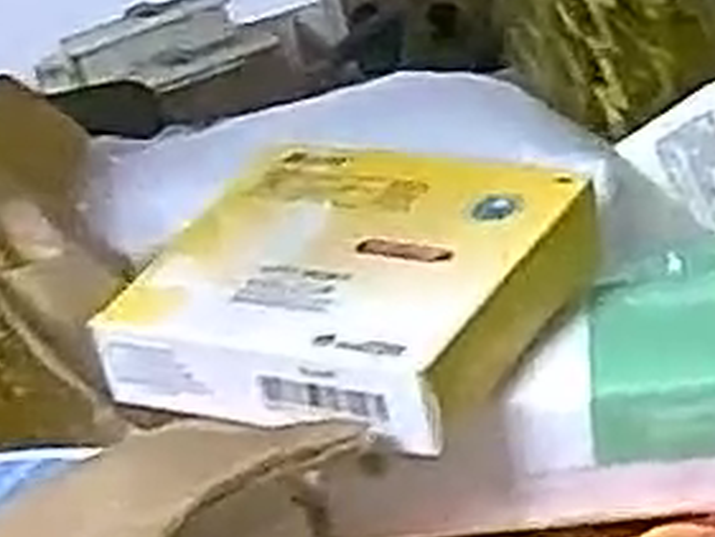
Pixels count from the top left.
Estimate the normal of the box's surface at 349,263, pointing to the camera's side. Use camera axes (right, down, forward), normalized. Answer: x=-0.21, y=-0.82, z=-0.53
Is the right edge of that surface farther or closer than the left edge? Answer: Closer.
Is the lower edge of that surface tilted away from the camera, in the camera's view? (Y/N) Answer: N
